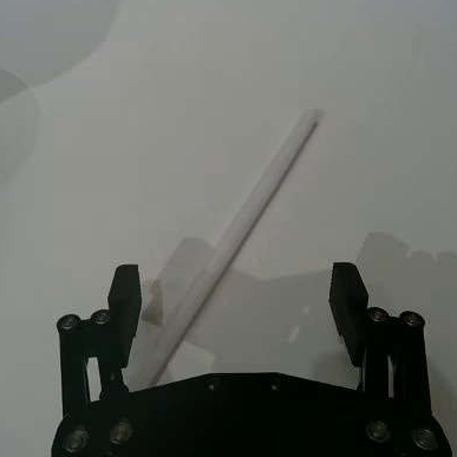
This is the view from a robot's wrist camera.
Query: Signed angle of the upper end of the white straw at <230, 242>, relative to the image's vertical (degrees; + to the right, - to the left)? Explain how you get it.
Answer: Ends: upper <317, 108>; lower <138, 384>
Result: 33
